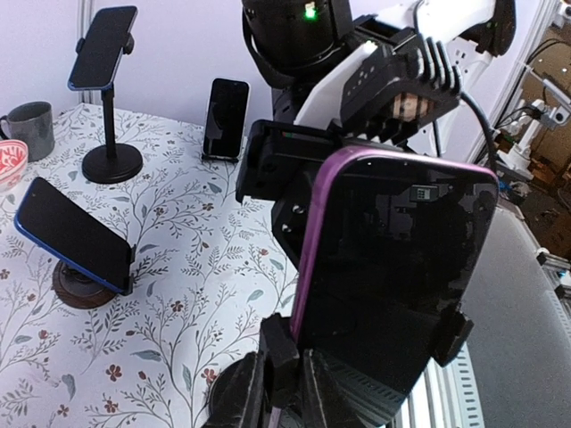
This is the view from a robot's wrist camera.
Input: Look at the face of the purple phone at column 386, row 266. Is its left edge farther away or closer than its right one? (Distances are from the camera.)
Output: closer
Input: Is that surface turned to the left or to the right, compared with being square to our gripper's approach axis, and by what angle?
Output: right by 13 degrees
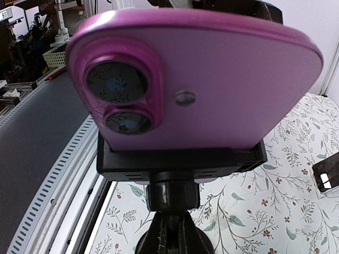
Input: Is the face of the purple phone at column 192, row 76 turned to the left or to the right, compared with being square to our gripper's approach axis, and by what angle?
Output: right by 2 degrees
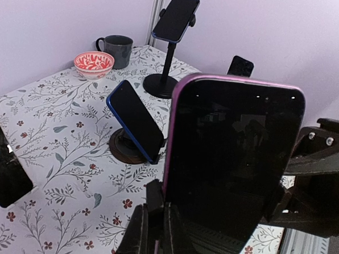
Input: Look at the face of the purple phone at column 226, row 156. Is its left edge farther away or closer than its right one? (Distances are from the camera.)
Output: closer
